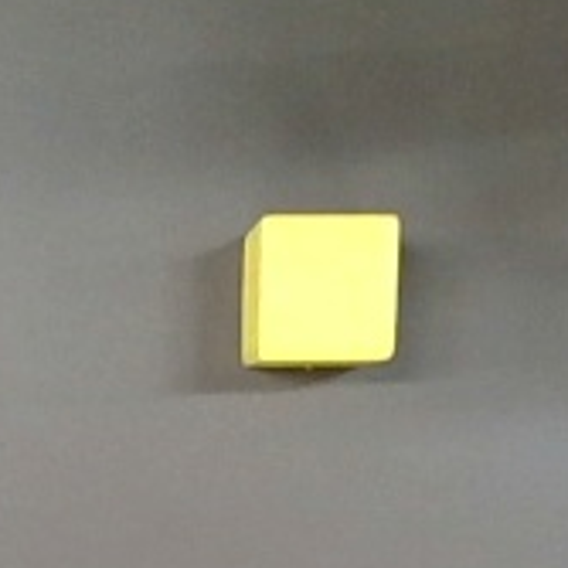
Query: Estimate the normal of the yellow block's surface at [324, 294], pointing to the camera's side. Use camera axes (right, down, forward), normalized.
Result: x=0.18, y=-0.10, z=-0.98
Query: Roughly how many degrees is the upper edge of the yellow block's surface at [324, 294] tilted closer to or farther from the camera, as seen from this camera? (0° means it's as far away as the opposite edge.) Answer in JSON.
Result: {"direction": "farther", "degrees": 6}
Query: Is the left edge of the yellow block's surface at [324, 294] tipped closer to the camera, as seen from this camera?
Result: Yes.
